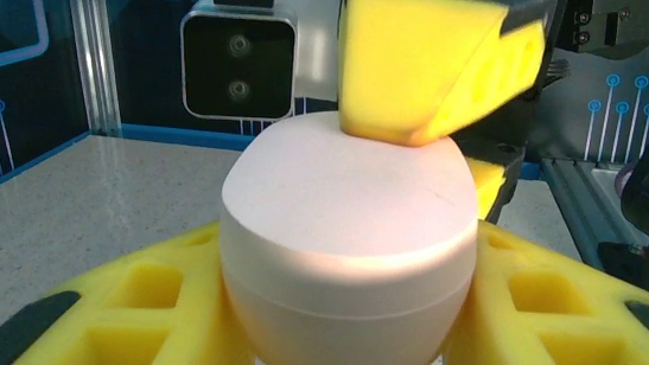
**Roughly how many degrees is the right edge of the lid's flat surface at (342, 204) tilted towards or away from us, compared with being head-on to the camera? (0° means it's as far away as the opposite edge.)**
Away by 5°.

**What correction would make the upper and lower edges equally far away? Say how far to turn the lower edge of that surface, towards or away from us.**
Turn it away from us by 56°.

